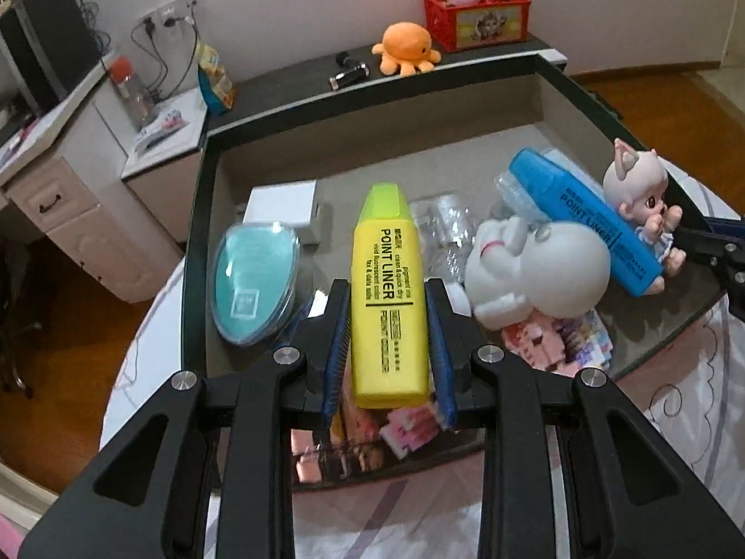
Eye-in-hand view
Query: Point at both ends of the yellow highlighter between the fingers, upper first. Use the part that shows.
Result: column 385, row 183 and column 389, row 408
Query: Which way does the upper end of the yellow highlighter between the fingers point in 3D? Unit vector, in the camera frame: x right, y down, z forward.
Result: x=0.01, y=-0.90, z=0.44
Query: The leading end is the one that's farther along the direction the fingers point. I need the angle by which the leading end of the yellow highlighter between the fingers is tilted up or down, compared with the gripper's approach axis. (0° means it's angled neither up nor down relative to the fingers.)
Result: 35° up.
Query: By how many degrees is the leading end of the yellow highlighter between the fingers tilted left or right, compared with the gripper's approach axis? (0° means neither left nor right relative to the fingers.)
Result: 0°.
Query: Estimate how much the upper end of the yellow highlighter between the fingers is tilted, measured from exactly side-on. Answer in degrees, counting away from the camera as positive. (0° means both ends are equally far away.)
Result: 26
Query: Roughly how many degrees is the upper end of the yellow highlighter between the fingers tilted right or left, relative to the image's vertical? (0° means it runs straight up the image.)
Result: 1° left.
